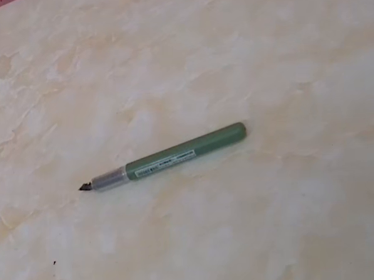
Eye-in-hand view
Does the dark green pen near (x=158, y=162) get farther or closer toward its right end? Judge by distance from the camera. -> Closer.
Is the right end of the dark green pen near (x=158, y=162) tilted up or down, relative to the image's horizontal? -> Up.
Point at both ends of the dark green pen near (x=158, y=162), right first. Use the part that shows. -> (x=246, y=128) and (x=80, y=191)
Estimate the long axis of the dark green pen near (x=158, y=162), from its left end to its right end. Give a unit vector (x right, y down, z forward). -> (0.90, -0.29, -0.32)
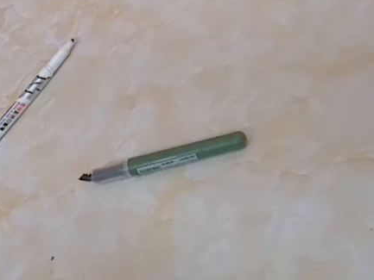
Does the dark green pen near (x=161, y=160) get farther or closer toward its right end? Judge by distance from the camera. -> Closer.
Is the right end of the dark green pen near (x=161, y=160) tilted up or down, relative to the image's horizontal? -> Up.
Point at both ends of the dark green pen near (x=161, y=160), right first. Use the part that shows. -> (x=246, y=138) and (x=80, y=180)
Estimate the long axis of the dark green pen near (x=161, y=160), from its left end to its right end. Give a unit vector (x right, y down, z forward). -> (0.89, -0.21, -0.39)
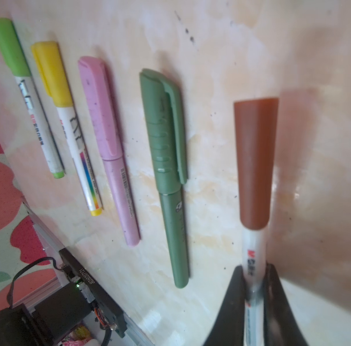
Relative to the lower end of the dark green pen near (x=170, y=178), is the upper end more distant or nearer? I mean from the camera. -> Nearer.
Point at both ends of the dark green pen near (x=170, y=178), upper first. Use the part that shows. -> (x=160, y=69) and (x=181, y=288)
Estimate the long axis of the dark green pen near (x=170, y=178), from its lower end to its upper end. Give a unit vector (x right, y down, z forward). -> (-0.08, -0.87, -0.49)
